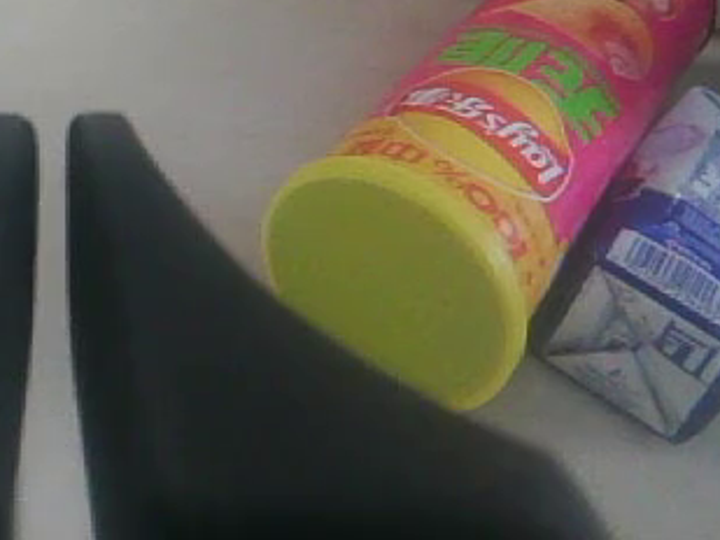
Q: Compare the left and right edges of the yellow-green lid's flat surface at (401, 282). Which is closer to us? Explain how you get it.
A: Normal (right, down, forward): [-0.44, 0.54, -0.72]
Result: right
